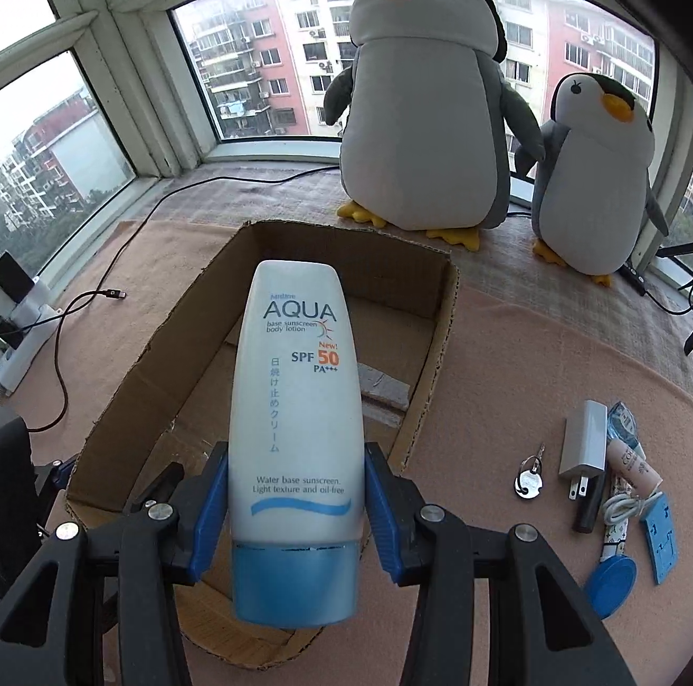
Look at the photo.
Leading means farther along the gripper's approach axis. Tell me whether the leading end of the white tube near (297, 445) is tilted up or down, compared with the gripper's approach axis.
up

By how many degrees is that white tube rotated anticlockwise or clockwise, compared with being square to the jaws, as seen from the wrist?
0°

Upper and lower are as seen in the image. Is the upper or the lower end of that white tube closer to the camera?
lower

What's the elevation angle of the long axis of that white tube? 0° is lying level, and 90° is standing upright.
5°

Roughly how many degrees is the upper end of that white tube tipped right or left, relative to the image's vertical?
0°

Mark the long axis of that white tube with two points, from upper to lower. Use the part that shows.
(296, 260) and (297, 627)

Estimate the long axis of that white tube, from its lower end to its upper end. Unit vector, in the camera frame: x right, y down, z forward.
(-0.07, -0.88, 0.47)

